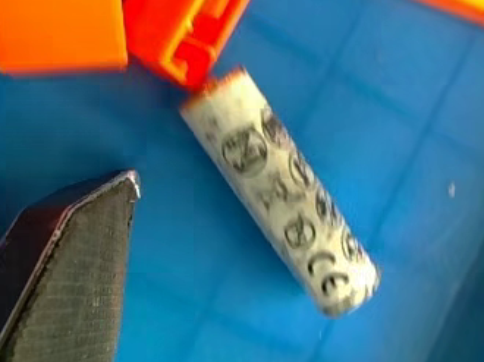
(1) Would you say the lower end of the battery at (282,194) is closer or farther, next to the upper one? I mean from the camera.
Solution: Farther.
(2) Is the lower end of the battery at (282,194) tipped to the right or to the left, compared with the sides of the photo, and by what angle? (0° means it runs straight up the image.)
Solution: 33° right.
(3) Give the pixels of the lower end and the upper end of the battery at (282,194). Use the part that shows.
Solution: (355,308) and (211,83)
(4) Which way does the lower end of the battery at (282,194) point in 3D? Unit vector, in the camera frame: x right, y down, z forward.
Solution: x=0.53, y=0.81, z=0.23
